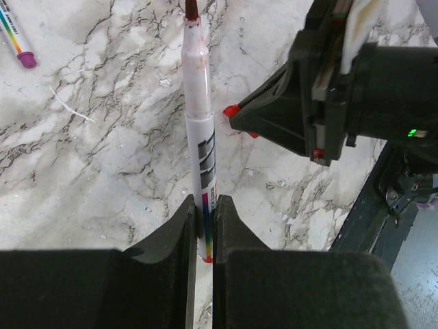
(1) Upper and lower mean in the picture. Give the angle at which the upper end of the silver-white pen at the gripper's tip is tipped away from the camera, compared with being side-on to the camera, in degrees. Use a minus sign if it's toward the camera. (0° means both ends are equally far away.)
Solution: -43
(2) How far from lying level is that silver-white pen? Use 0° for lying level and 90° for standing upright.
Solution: 38 deg
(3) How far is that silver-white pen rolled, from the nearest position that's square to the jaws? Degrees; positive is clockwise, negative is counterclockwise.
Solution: 0
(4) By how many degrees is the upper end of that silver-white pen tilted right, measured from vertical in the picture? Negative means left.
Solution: -3
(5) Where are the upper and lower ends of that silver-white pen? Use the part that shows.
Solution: (x=192, y=0) and (x=208, y=263)
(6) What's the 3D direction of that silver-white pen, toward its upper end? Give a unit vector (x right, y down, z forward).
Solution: (-0.01, -0.77, -0.64)
